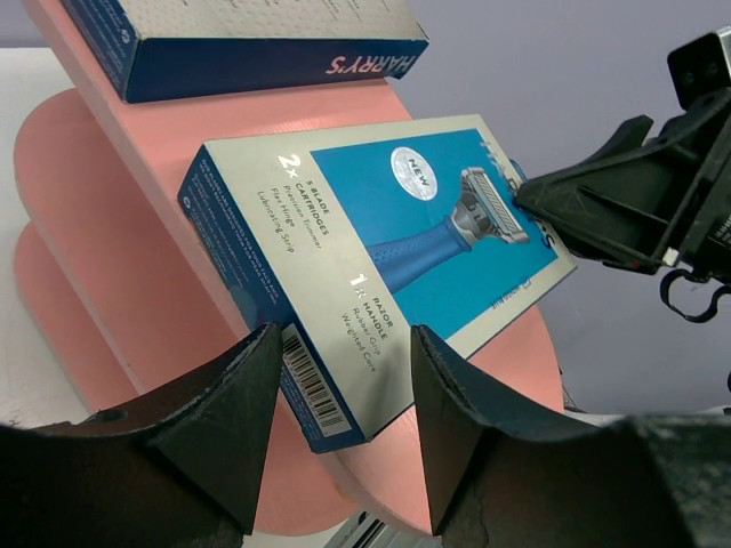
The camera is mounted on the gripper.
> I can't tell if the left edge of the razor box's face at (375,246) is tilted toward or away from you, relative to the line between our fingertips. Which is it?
Toward
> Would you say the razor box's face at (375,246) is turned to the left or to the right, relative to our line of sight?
Right
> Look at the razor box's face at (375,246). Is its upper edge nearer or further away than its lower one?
Further away
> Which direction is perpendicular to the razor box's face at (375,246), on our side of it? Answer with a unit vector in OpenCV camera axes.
x=0.56, y=-0.39, z=-0.73
